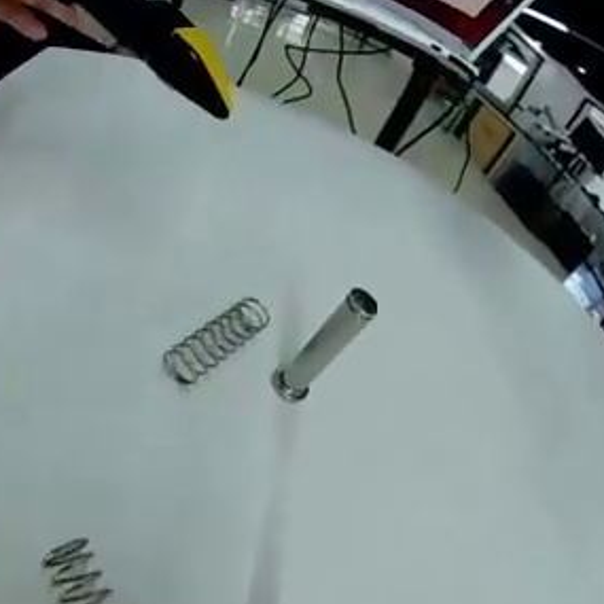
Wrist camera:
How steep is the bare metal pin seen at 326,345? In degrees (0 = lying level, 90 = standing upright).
80°
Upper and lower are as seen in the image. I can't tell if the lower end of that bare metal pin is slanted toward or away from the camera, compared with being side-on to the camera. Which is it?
away
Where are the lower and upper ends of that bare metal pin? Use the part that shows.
280,395 and 370,294
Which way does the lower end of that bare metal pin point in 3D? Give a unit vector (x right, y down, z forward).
x=-0.42, y=0.59, z=0.69
